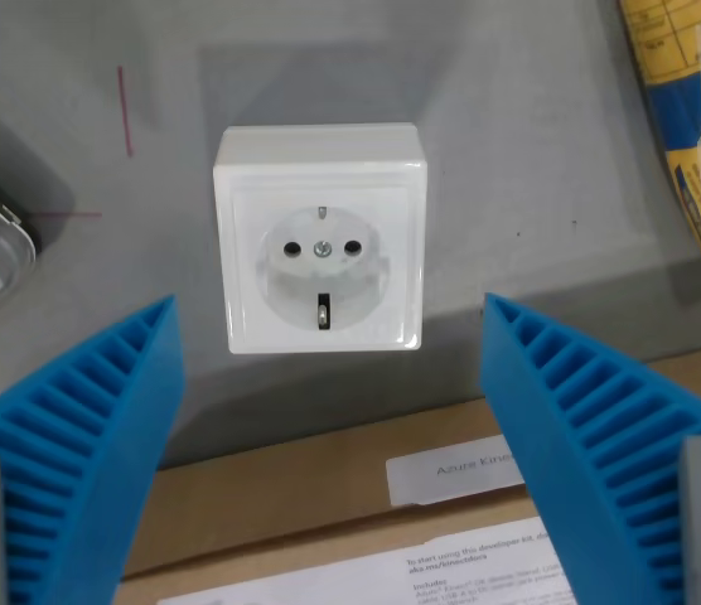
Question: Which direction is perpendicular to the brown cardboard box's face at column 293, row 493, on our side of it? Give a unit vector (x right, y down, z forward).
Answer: [-0.25, -0.89, -0.37]

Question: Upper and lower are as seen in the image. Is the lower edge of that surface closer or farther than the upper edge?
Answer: Closer.

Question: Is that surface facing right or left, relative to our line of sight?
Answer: Left.

